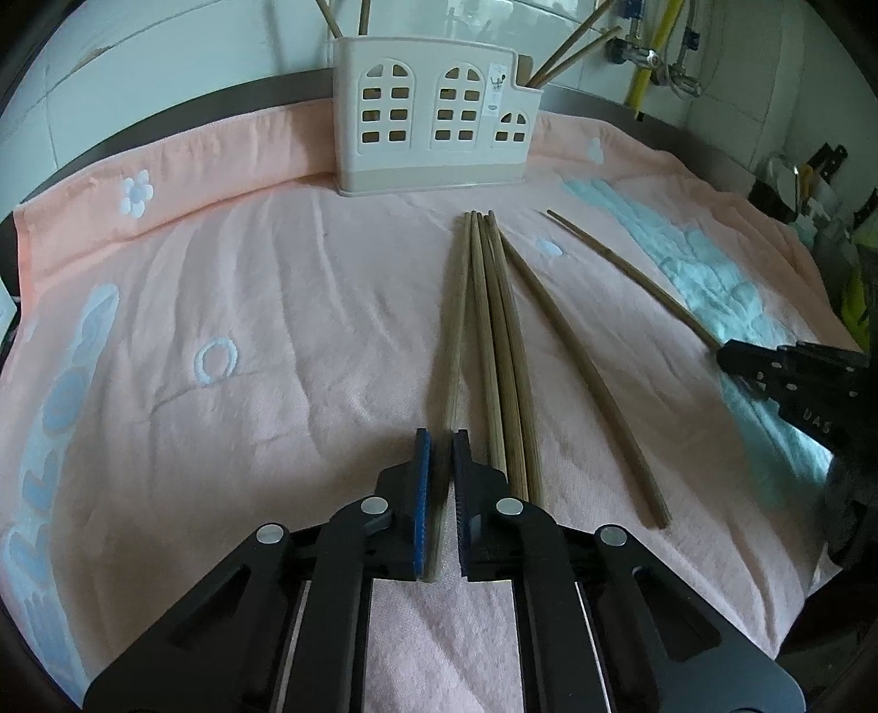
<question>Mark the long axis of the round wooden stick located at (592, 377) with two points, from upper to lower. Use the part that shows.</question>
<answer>(498, 235) and (666, 527)</answer>
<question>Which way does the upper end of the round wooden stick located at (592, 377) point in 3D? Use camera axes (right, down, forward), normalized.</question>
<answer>x=-0.26, y=-0.77, z=0.59</answer>
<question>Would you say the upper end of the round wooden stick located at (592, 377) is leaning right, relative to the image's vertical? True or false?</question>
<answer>false</answer>
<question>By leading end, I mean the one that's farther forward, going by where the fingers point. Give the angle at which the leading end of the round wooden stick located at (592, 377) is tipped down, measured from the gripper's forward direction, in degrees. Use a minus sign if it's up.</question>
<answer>-37</answer>
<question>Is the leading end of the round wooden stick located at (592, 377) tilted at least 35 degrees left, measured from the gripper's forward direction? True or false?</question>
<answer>false</answer>
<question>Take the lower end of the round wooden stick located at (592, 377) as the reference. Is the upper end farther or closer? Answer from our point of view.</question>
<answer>farther</answer>
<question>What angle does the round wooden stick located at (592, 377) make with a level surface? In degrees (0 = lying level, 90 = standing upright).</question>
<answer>0 degrees</answer>
